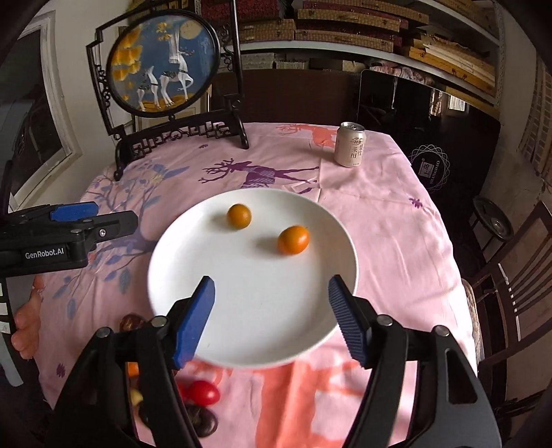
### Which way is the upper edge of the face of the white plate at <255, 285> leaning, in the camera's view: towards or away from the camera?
Away

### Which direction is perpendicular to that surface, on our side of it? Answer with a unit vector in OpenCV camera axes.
[-0.02, -0.68, -0.73]

